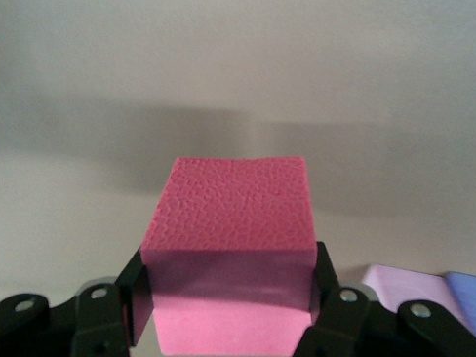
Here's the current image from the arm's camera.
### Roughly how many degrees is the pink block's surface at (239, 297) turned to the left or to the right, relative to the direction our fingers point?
left by 2°

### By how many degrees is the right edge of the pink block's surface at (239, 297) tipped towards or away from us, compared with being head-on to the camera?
towards by 6°

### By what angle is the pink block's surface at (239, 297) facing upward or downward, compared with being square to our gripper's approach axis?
down by 20°

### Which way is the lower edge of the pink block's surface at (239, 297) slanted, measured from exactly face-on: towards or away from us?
away

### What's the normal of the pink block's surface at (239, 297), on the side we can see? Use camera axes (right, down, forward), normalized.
x=-0.07, y=0.55, z=-0.83

